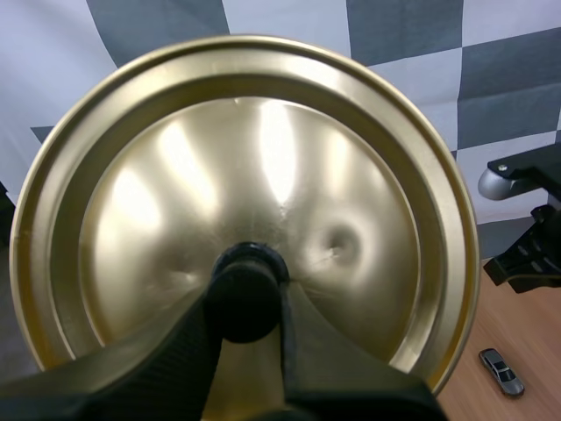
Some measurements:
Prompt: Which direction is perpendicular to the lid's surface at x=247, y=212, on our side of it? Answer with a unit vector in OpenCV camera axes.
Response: [-0.03, 0.05, -1.00]

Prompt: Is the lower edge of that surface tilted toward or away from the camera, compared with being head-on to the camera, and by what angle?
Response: Away from the camera by 3°

